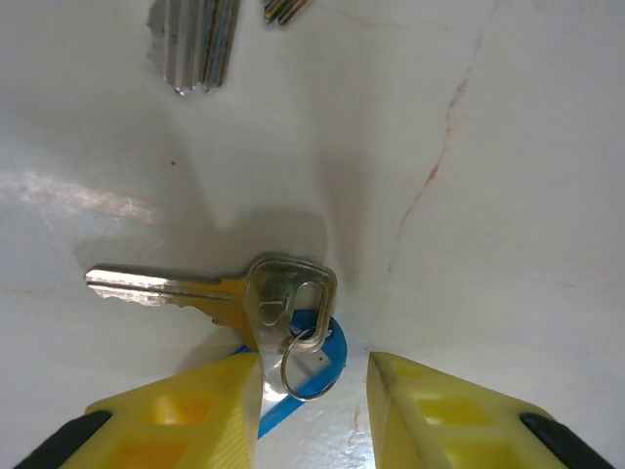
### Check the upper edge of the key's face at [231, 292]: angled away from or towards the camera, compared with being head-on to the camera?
towards

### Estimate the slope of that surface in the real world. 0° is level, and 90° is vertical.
6 degrees

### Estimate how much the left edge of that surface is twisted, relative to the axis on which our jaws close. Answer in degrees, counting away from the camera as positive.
-2

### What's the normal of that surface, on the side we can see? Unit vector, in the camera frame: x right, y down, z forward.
x=0.03, y=0.38, z=-0.93

